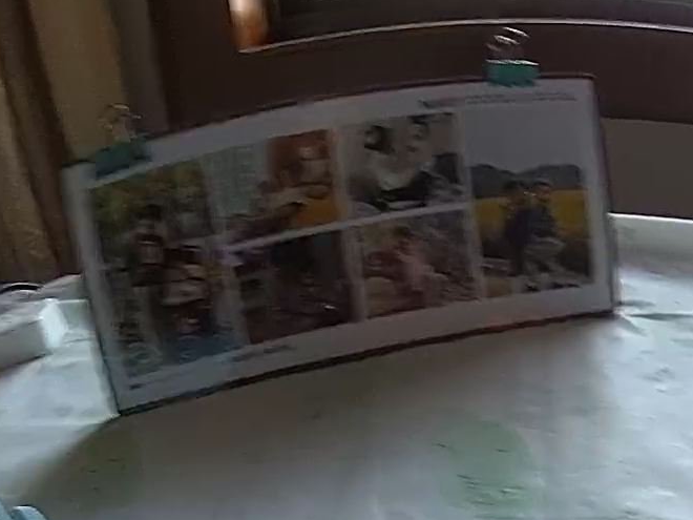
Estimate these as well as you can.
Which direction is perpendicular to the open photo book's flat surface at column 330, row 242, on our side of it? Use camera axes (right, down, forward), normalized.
x=0.06, y=0.04, z=-1.00
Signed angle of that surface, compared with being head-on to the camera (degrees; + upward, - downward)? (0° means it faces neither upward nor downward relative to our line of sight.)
-1
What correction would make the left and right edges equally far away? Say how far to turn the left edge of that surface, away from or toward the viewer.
turn it away from the viewer by 2°
